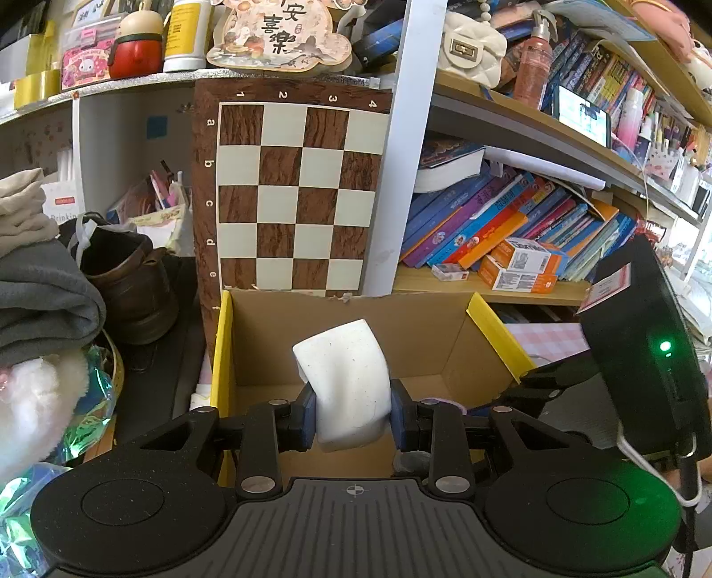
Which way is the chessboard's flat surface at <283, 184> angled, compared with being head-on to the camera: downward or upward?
Down
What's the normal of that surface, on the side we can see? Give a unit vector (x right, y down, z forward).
x=0.21, y=0.53, z=-0.82
